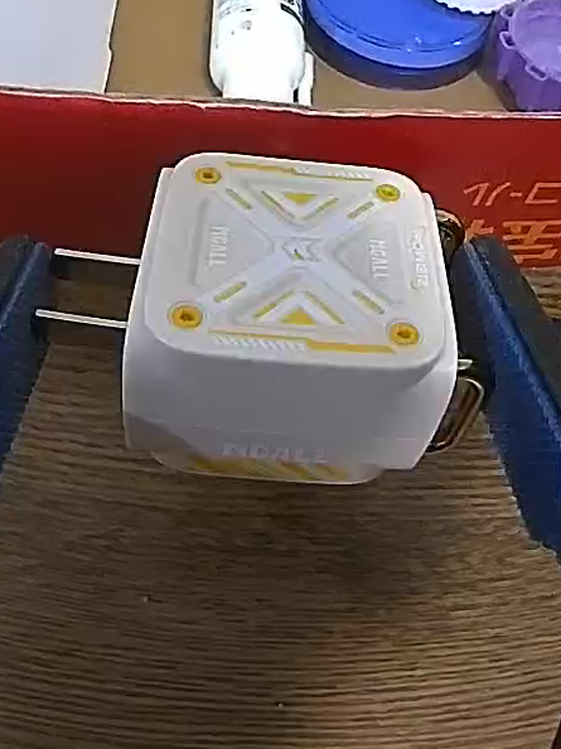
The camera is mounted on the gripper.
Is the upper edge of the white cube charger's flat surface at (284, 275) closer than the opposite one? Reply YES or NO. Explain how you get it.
Normal (right, down, forward): [0.10, -0.52, -0.84]
Result: NO
